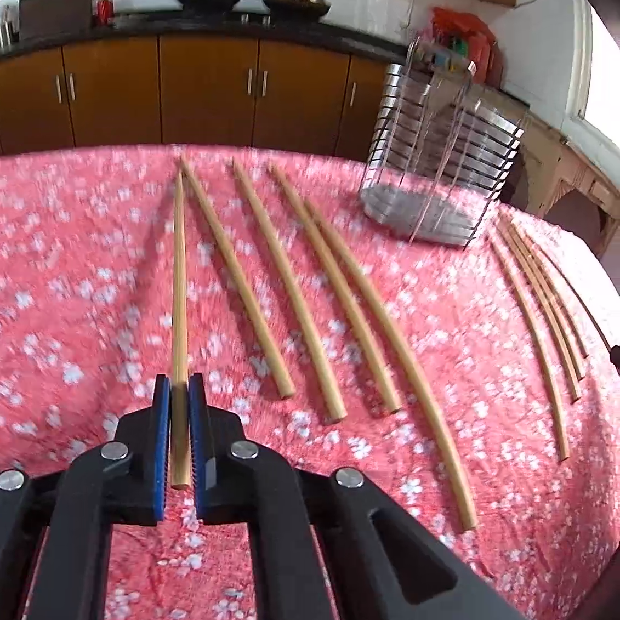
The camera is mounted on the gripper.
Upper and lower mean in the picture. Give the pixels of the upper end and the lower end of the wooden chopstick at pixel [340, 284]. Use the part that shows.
[271, 164] and [394, 412]
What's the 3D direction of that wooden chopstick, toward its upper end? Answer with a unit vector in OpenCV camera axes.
[-0.29, -0.75, 0.60]
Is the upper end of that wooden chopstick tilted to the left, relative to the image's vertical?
yes
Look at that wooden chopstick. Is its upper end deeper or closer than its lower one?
deeper
